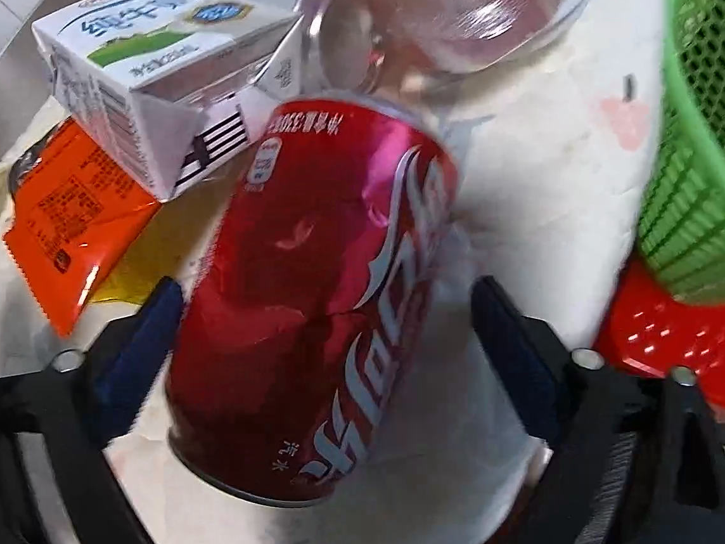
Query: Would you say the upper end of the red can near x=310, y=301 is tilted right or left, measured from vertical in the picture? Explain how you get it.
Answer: Ends: upper x=380, y=101; lower x=236, y=494
Result: Right
